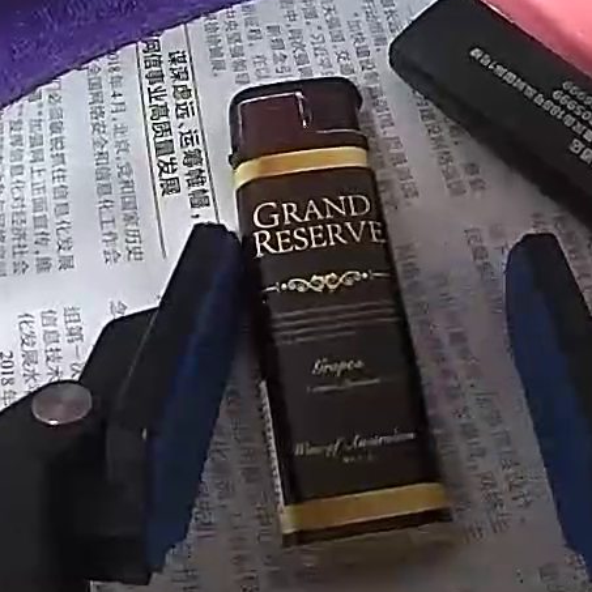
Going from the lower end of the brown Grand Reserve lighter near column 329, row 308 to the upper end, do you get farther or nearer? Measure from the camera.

Farther

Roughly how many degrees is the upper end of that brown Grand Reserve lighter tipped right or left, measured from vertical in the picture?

Left by 9 degrees

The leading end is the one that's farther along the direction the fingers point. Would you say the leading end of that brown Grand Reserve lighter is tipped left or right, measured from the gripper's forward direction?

Left

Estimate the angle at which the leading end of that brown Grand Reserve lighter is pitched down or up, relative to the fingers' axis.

Up by 34 degrees

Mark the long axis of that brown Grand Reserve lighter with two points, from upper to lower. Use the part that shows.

column 297, row 80 and column 365, row 534

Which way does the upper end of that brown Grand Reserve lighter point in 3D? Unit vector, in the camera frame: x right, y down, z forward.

[-0.11, -0.91, 0.41]

